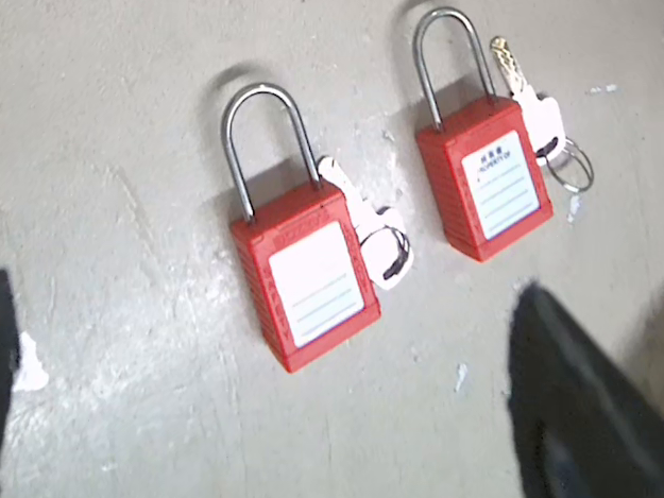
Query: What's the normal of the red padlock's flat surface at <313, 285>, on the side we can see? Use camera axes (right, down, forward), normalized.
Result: x=0.42, y=0.29, z=-0.86
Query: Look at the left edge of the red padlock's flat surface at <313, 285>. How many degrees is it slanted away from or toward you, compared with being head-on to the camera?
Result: 25° toward
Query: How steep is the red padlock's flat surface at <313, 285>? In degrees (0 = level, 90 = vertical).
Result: 1°
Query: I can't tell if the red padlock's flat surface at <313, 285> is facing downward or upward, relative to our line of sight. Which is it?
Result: Down
